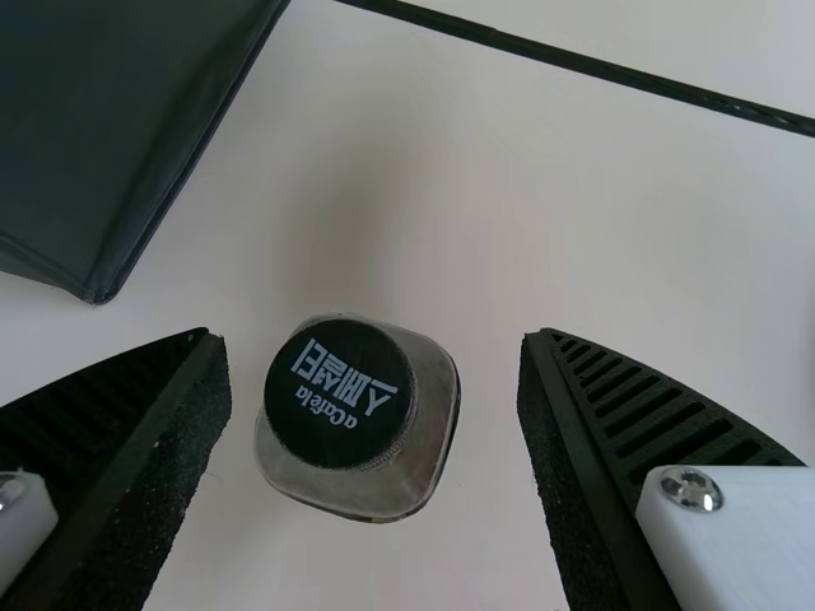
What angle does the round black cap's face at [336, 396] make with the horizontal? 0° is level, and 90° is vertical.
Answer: 2 degrees
